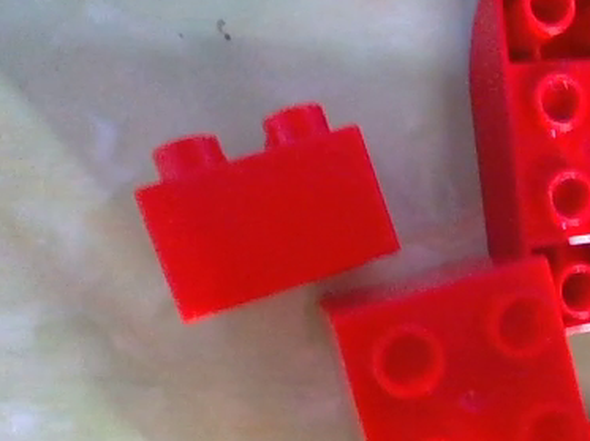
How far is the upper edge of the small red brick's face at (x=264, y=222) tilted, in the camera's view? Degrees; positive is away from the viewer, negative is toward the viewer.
1
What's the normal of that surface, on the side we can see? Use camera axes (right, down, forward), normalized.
[0.03, -0.02, -1.00]
